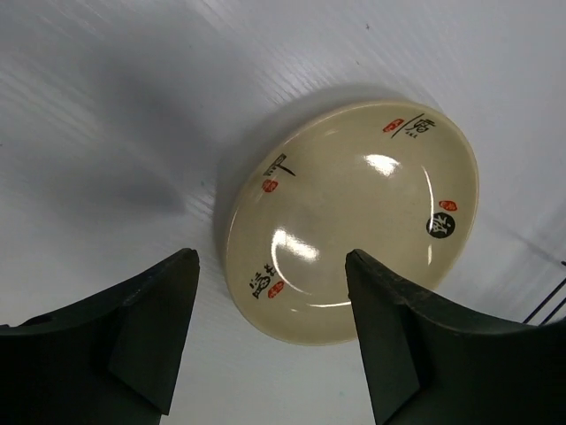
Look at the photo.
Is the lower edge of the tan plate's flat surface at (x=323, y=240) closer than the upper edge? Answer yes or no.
No
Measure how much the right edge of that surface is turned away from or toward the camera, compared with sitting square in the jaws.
Away from the camera by 19°
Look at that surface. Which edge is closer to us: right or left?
The left edge
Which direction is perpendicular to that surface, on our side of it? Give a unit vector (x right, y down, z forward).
x=0.32, y=0.45, z=-0.83
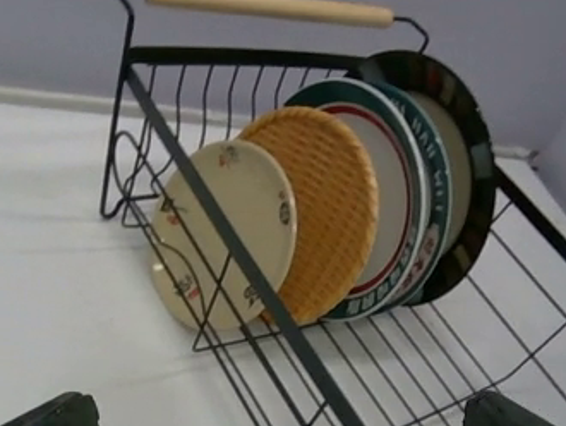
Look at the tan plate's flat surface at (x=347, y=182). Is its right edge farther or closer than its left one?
Closer
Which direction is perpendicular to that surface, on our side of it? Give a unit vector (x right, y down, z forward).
x=-0.61, y=-0.14, z=-0.78
